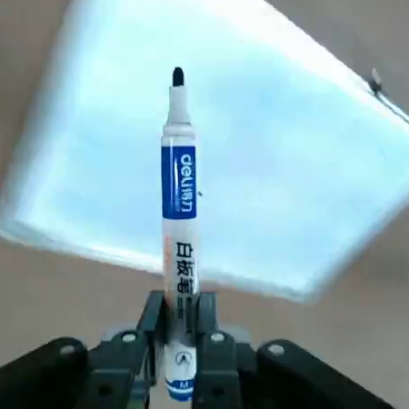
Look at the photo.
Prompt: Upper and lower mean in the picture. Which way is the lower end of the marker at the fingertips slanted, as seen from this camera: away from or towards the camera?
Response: away

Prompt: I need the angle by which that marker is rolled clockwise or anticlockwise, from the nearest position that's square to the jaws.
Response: 0 deg

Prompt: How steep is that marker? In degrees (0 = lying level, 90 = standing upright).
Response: 30 deg

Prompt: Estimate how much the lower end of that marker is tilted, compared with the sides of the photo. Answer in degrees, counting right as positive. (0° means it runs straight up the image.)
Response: 0

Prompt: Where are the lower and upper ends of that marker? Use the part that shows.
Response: (182, 401) and (179, 67)

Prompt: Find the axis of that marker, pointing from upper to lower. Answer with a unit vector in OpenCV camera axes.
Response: [0.00, 0.99, 0.13]

